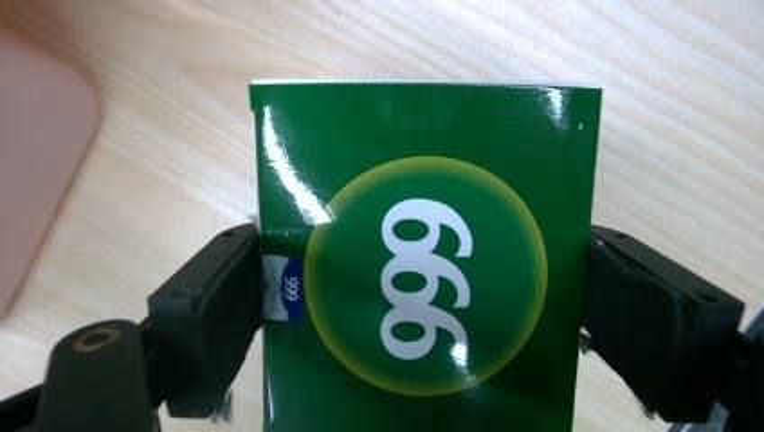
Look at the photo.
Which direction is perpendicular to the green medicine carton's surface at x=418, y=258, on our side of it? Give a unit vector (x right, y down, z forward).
x=-0.05, y=0.12, z=-0.99

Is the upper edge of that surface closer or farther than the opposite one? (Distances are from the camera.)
closer

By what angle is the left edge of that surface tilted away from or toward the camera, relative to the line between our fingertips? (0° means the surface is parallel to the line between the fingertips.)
3 deg away from the camera

